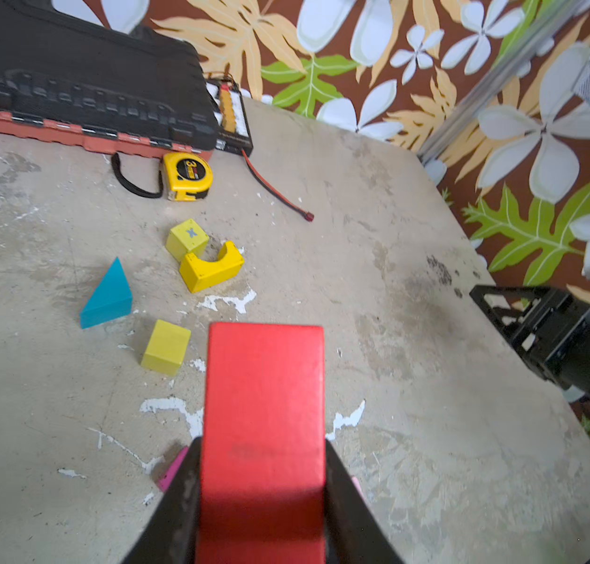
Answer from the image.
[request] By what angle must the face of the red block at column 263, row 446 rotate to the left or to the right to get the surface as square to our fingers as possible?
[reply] turn it 3 degrees to the left
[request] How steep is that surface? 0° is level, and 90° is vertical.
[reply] 32 degrees
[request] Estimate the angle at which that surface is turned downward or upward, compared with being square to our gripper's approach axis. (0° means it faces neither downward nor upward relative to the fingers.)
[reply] 37 degrees upward
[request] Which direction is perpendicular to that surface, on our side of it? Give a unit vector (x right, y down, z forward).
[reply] [0.16, -0.17, -0.97]
